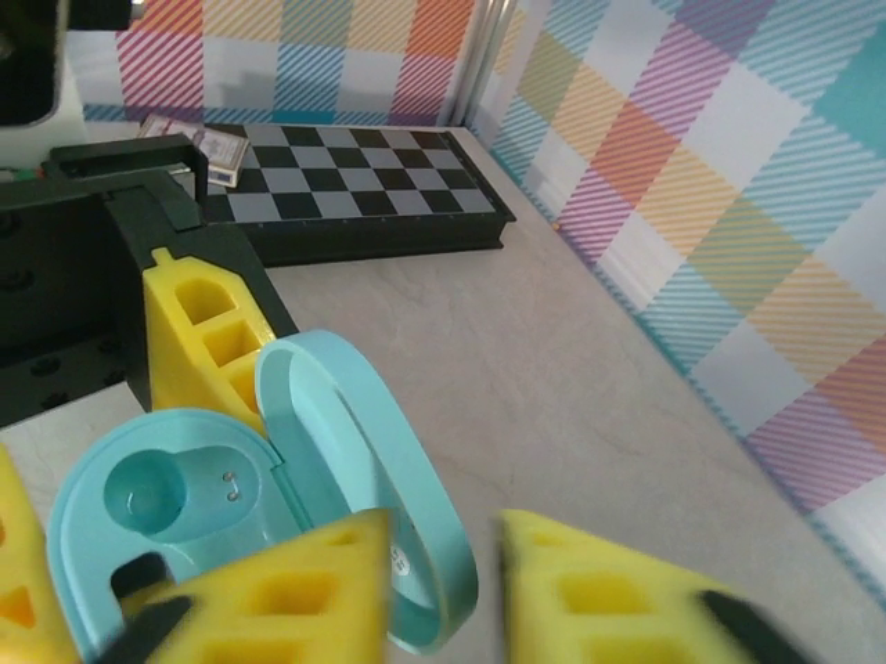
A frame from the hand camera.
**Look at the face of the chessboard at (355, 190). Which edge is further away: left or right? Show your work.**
Normal (right, down, forward): [0.30, -0.65, -0.70]
Result: Right.

